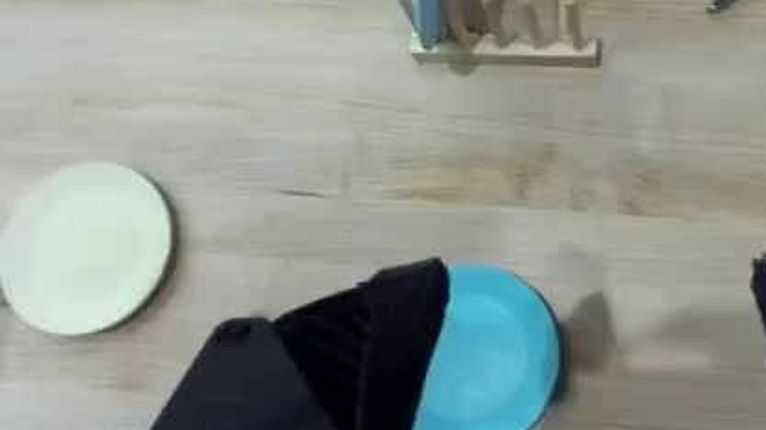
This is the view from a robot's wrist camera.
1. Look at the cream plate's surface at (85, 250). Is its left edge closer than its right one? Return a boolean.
false
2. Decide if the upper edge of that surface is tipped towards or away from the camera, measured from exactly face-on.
away
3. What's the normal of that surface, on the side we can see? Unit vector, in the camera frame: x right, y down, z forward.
[-0.34, -0.22, -0.92]
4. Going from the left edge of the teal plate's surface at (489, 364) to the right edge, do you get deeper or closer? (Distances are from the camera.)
closer
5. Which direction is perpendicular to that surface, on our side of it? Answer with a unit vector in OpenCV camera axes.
[-0.36, -0.23, -0.90]
